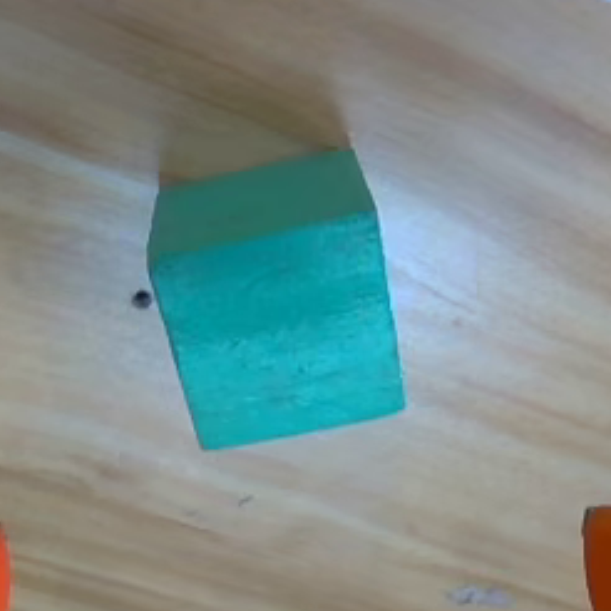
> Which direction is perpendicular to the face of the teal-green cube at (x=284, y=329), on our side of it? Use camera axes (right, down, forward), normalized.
[0.08, 0.38, -0.92]
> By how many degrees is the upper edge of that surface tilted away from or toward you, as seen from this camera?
toward me by 23 degrees
